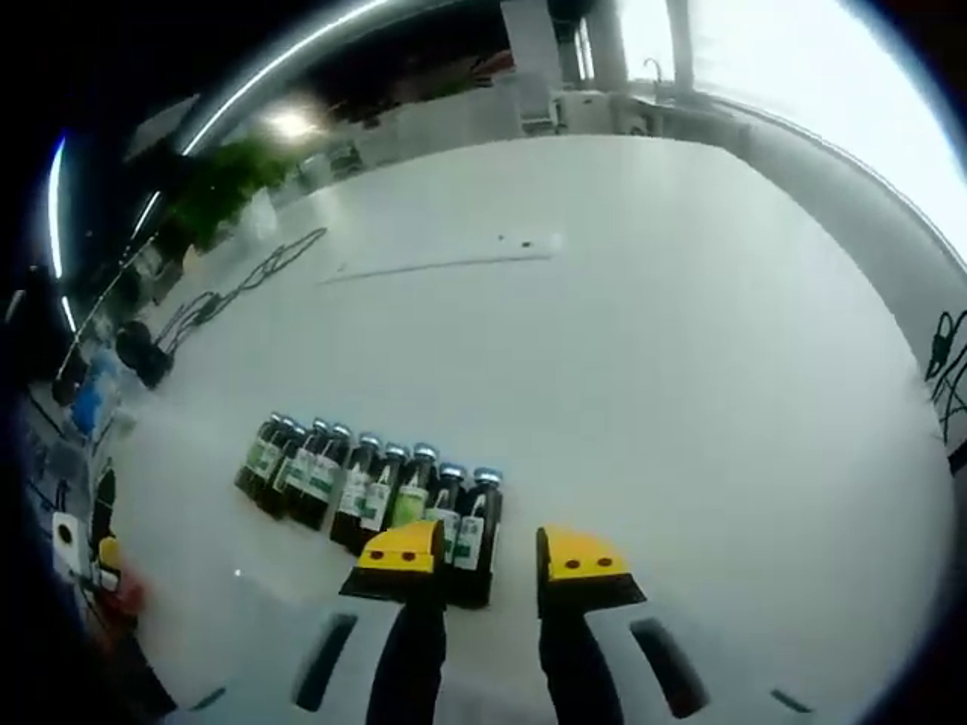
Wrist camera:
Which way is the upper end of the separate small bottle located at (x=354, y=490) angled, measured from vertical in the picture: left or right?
Right
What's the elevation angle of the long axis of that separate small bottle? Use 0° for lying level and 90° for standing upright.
0°
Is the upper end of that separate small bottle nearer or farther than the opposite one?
Farther
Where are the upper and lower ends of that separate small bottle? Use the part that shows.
(x=371, y=433) and (x=340, y=547)
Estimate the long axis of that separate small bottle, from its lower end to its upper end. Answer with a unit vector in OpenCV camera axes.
[0.15, -0.78, 0.61]
